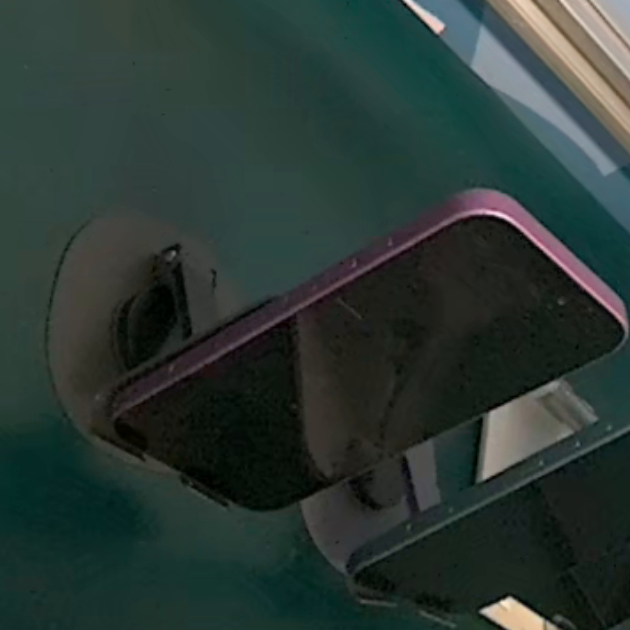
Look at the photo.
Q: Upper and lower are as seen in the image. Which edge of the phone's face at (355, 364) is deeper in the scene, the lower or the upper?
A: lower
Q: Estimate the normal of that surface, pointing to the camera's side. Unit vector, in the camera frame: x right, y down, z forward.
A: (-0.06, 0.80, -0.60)
